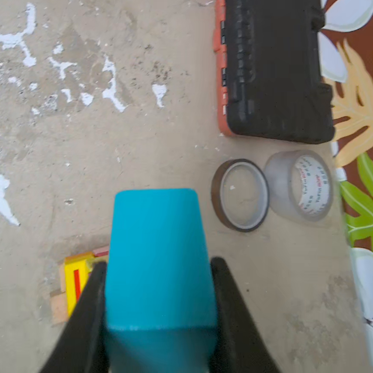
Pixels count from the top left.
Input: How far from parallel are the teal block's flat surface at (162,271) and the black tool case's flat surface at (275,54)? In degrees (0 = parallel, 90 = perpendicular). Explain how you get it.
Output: Normal (right, down, forward): x=0.10, y=-0.62, z=-0.78
Other normal: x=0.52, y=0.01, z=-0.85
Result: 45 deg
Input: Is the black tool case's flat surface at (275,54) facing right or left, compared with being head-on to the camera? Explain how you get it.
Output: Normal (right, down, forward): x=0.52, y=0.01, z=-0.85
Result: right
